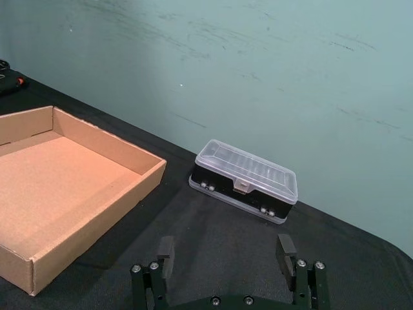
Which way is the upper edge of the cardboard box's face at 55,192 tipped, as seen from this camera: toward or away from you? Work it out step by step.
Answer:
Normal (right, down, forward): [0.31, -0.84, -0.44]
Result: Away from me
